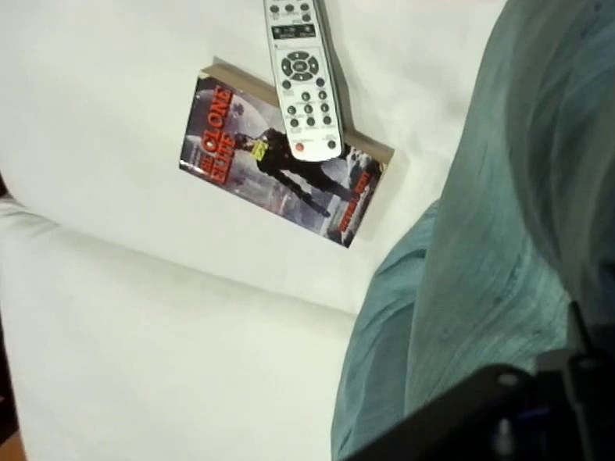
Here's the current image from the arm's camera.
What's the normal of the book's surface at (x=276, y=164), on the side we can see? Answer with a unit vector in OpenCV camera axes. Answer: [-0.33, 0.47, -0.82]
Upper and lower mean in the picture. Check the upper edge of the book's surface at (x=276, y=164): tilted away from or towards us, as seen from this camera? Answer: Towards us
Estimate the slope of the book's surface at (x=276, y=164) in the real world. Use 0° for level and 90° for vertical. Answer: 3°
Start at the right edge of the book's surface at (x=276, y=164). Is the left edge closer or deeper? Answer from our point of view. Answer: Deeper
